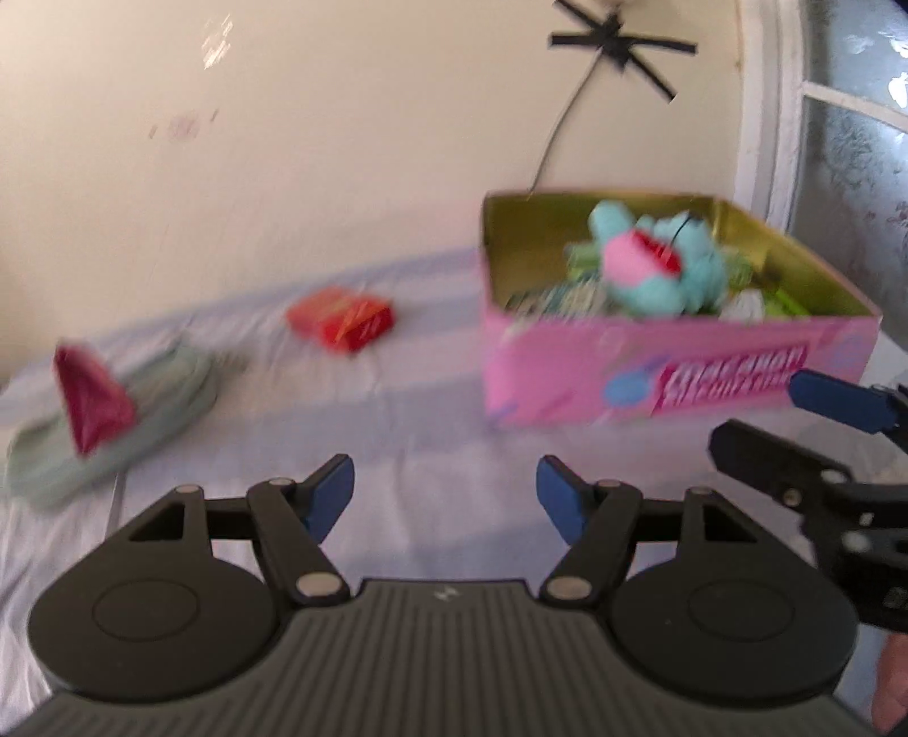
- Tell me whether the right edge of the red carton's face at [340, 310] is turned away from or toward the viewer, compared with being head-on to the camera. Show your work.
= Normal (right, down, forward): [-0.11, -0.81, -0.58]
Result: Toward the viewer
